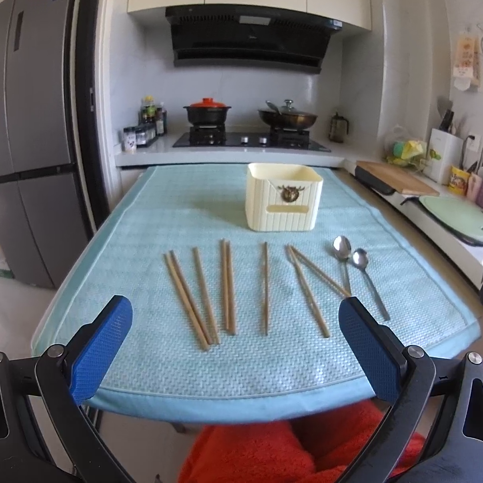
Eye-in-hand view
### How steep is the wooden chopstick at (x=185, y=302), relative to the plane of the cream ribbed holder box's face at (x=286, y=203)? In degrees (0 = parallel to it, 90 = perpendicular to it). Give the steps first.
Ends: lower (x=207, y=350); upper (x=165, y=253)
Axis, upper to lower (right, down, forward): (0.45, 0.50, -0.74)
Other normal: (0.07, 0.57, -0.82)
Result: 67°

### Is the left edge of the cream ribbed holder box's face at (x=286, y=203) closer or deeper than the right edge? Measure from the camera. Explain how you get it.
Normal (right, down, forward): (0.07, 0.57, -0.82)
Result: closer

